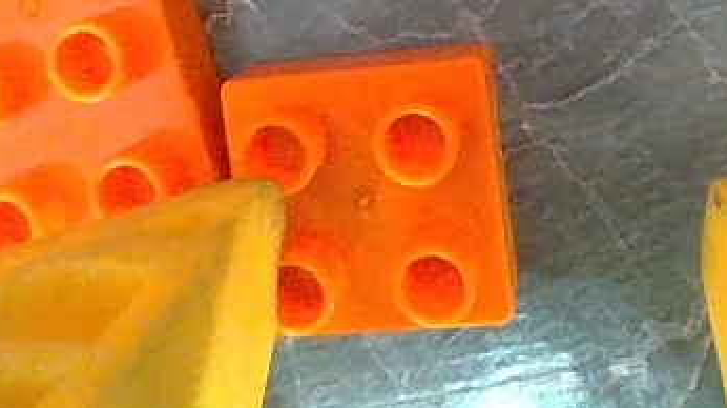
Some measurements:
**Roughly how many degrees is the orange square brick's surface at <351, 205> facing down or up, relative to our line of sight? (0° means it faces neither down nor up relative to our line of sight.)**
Down by 22 degrees.

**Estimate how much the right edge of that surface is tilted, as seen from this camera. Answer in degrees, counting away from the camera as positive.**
-16

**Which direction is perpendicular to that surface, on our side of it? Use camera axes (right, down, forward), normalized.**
x=-0.24, y=0.36, z=-0.90

